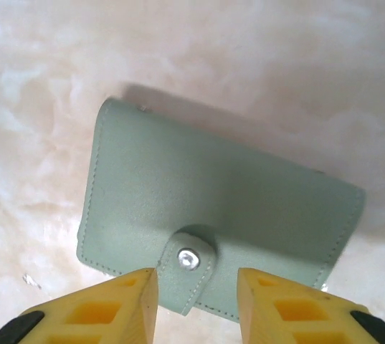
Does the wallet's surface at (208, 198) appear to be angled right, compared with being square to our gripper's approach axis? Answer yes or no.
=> no
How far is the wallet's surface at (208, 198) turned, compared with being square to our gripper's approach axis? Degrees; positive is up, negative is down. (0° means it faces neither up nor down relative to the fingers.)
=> 12
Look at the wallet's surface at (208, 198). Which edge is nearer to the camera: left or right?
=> right
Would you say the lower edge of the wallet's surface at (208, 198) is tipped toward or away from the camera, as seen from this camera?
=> away
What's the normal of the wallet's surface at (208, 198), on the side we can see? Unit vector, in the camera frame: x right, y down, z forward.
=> [-0.21, 0.22, -0.95]
